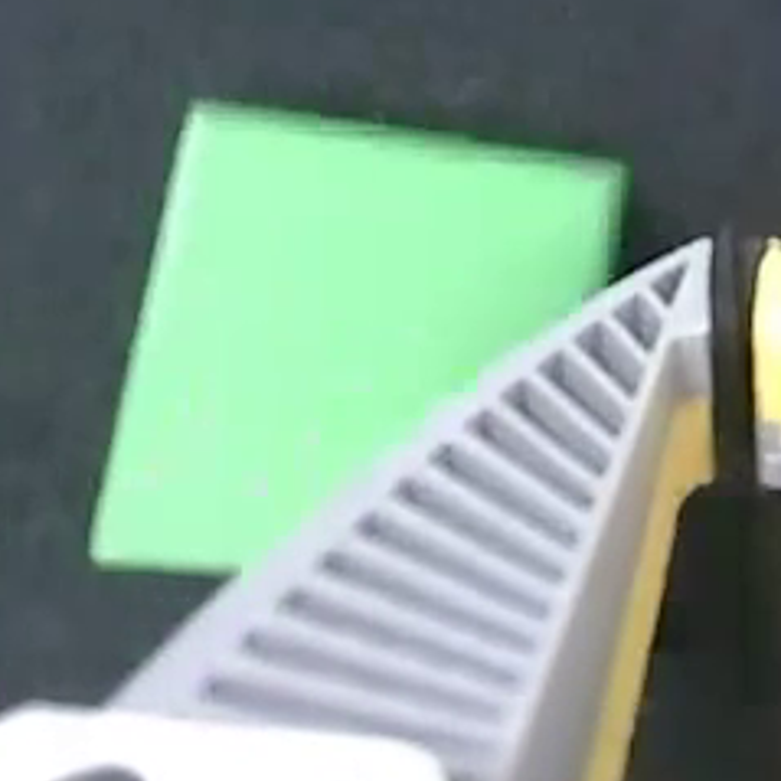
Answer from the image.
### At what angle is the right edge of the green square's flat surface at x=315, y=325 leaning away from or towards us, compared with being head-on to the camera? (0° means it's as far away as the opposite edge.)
Towards us by 5 degrees.

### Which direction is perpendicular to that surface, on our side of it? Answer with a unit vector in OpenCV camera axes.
x=-0.03, y=0.01, z=-1.00

